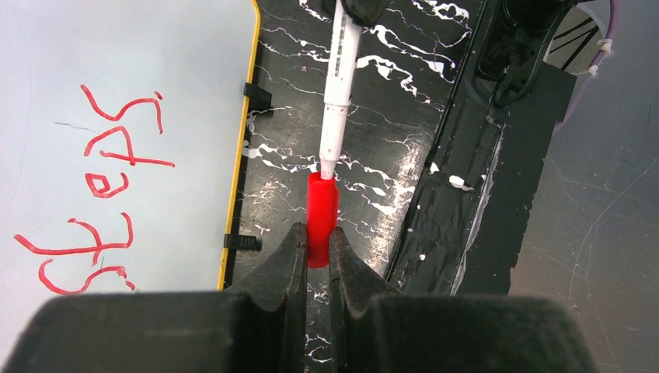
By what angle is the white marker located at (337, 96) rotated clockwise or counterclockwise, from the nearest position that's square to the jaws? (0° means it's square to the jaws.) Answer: 7° clockwise
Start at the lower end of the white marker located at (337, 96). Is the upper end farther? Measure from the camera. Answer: no
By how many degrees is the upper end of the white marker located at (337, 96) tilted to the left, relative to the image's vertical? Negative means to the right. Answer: -8
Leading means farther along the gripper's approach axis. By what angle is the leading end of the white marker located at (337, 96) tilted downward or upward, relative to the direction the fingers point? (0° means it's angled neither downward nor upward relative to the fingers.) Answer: 68° upward
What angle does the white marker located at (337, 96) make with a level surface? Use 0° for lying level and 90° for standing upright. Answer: 38°
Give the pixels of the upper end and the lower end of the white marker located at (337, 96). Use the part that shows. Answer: (350, 1) and (326, 179)
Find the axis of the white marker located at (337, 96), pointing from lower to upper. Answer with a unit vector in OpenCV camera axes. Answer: x=0.13, y=-0.88, z=-0.45
